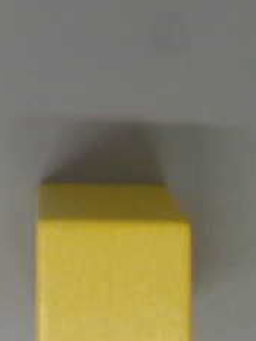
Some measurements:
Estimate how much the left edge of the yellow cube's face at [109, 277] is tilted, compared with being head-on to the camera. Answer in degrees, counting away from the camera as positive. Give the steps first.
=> Normal (right, down, forward): x=0.12, y=0.21, z=-0.97
Result: -6
